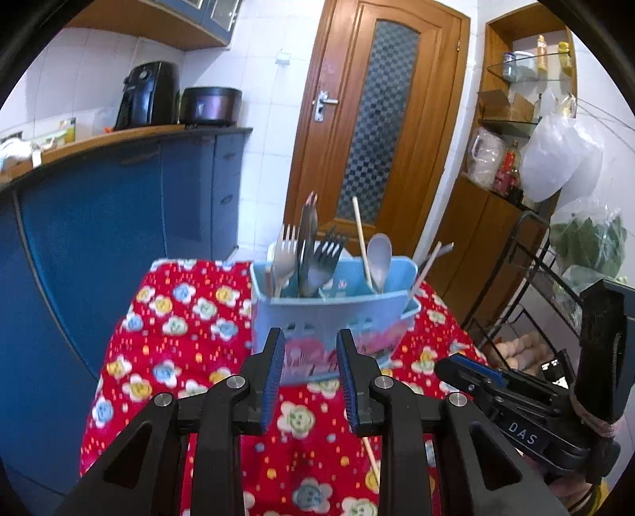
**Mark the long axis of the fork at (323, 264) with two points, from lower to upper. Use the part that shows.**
(307, 298) and (340, 231)

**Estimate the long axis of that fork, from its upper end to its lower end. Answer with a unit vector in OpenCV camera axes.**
[-0.43, 0.89, 0.13]

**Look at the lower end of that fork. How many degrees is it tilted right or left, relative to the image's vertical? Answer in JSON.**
{"direction": "left", "degrees": 26}

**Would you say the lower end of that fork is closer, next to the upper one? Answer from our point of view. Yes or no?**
no

